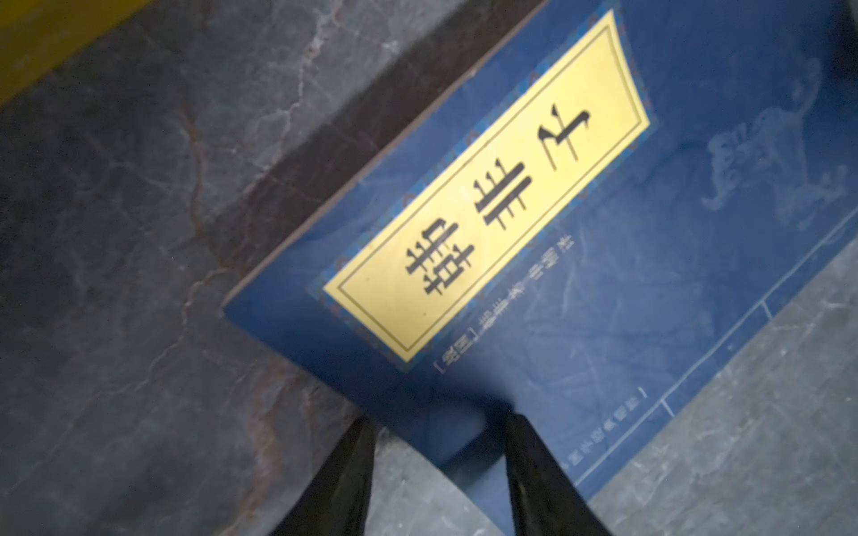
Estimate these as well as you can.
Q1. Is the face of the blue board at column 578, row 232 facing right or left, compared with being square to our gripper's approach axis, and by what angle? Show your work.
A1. Normal (right, down, forward): x=0.21, y=0.23, z=-0.95
Fingers: x=0.00, y=-0.46, z=0.89
Result: 12° right

